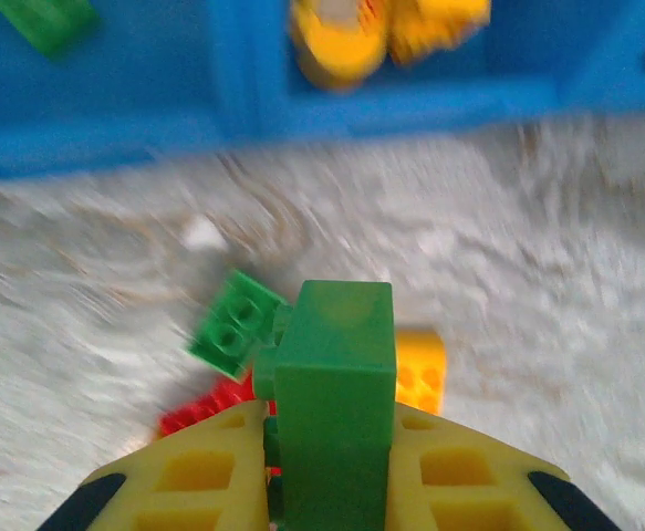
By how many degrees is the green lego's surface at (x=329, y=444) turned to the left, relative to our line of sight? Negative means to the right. 8
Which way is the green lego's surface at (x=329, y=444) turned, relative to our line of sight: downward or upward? Down.
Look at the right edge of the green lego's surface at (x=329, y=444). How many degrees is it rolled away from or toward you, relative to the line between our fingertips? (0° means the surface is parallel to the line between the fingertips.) 6 degrees toward.
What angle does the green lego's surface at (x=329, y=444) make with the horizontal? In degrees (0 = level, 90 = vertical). 22 degrees.
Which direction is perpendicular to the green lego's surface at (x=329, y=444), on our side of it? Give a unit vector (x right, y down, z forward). (-0.11, 0.34, -0.93)
